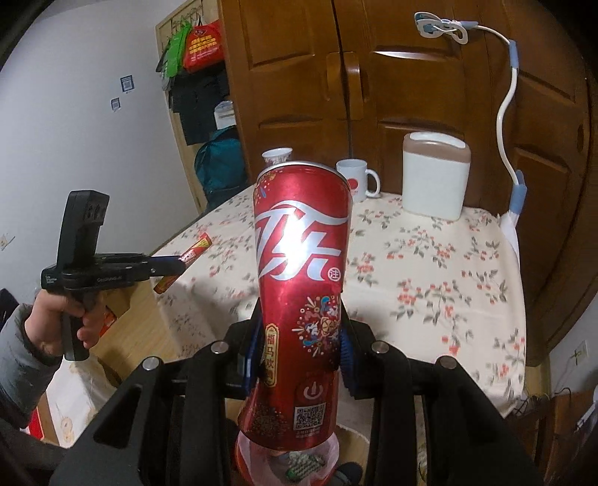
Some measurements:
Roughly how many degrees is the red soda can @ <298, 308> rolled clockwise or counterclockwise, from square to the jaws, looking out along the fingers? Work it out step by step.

Ends: upper <301, 161>; lower <294, 451>
Axis, lower to upper (right, down, forward): [0.02, -0.97, 0.24]
Fingers: [-0.01, -0.23, 0.97]
Result: Clockwise by 2 degrees

